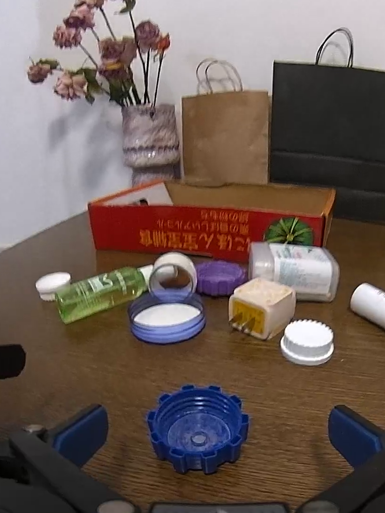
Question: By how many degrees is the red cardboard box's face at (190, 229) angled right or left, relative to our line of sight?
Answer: 25 degrees left

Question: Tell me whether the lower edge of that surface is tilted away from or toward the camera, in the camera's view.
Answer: away

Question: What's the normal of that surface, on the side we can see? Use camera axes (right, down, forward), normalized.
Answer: (-0.40, 0.37, -0.84)

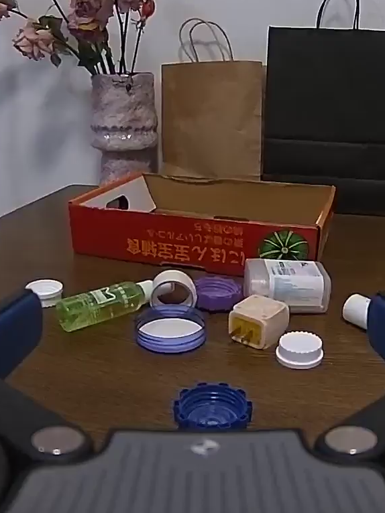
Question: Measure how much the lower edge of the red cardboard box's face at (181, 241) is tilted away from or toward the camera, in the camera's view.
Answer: 22 degrees away

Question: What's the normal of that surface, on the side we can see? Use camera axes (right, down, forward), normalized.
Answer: (-0.33, 0.37, -0.87)

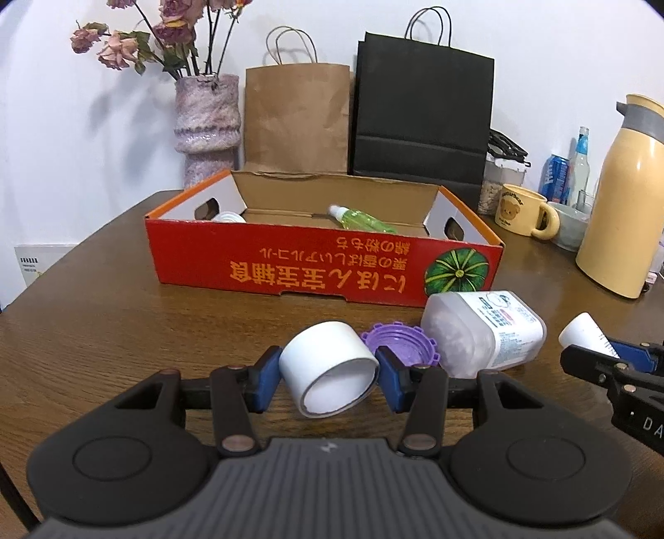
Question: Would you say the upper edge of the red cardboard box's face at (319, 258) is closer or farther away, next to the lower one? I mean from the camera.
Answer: closer

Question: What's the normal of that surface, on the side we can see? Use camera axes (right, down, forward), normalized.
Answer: (-0.07, 0.51, -0.86)

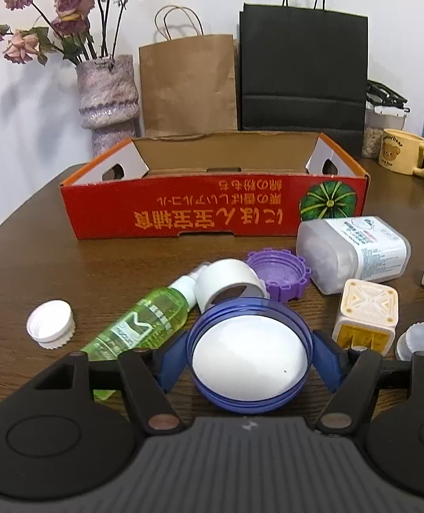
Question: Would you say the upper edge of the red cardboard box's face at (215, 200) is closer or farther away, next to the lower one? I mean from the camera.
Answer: closer

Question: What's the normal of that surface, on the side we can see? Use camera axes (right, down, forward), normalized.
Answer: (-0.10, 0.61, -0.79)

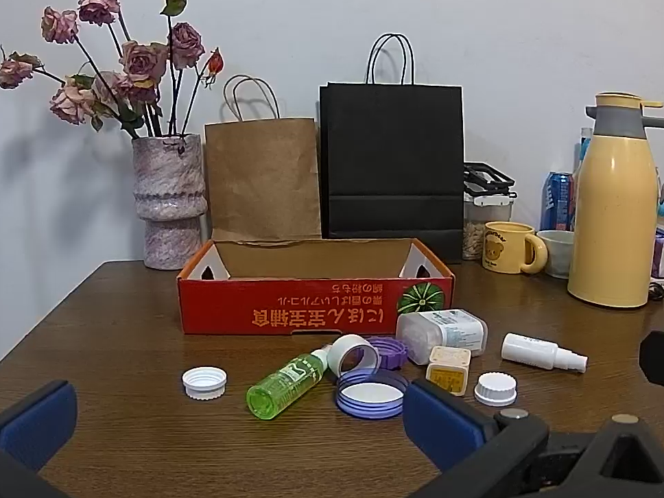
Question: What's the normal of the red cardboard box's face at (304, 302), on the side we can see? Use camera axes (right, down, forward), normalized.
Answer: (0.06, 0.27, -0.96)

